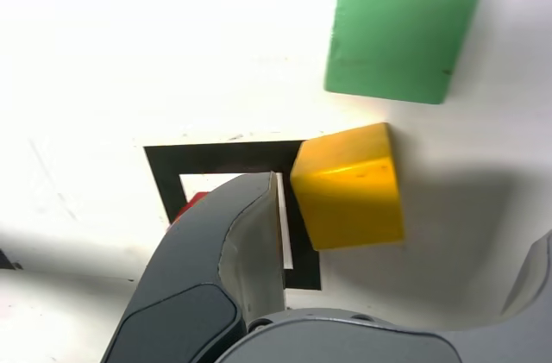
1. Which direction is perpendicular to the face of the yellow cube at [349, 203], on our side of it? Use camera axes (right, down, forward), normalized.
x=-0.20, y=0.48, z=-0.86
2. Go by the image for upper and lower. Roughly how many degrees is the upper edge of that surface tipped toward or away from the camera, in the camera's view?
32° toward
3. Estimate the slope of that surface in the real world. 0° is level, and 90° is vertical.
0°
